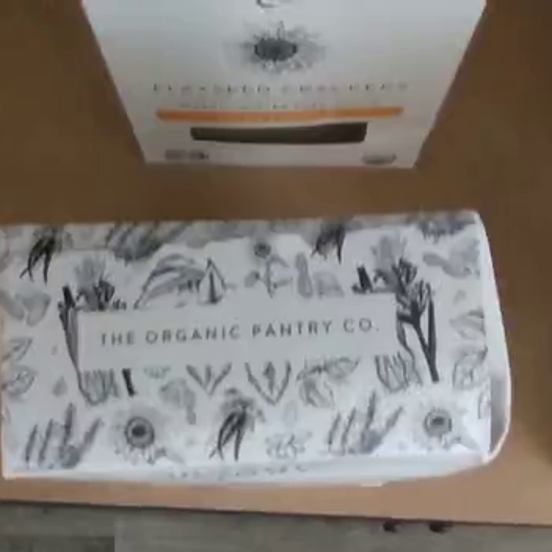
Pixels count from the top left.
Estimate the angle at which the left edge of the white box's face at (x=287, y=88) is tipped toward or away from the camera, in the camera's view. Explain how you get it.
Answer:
Normal (right, down, forward): (0.00, 0.97, -0.23)
Result: 2 degrees toward the camera
